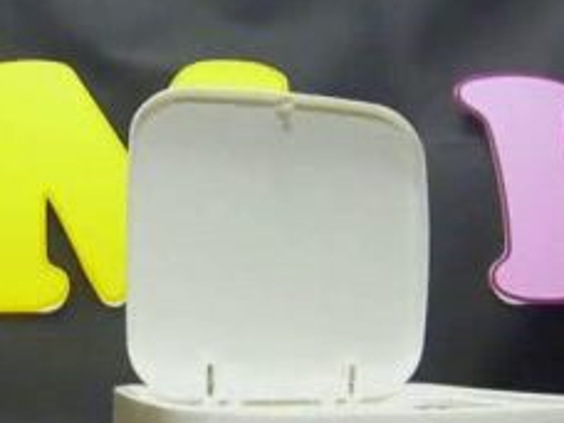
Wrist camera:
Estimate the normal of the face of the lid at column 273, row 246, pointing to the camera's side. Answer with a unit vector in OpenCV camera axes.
[0.26, -0.17, -0.95]
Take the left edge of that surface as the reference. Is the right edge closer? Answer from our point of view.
no
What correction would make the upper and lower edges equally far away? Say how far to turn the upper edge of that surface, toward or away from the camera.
turn it 7° toward the camera
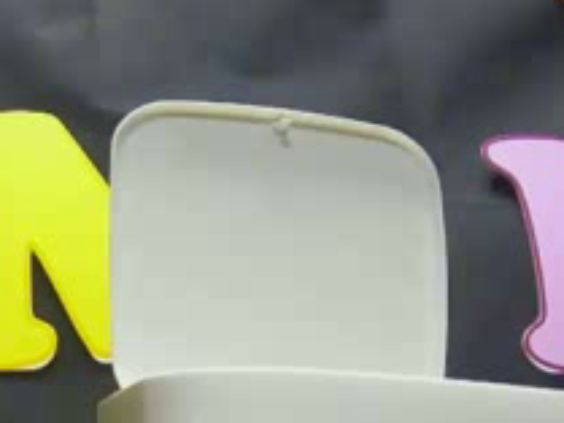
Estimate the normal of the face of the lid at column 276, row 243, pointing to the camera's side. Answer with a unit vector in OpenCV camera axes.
[0.25, -0.28, -0.93]
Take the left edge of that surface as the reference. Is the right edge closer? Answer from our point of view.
no
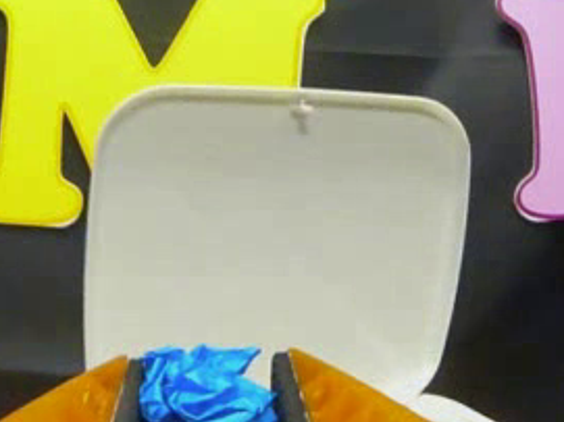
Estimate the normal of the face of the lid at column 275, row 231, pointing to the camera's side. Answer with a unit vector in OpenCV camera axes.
[0.22, 0.16, -0.96]
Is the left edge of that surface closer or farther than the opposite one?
closer
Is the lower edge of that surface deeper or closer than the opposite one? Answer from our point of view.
deeper
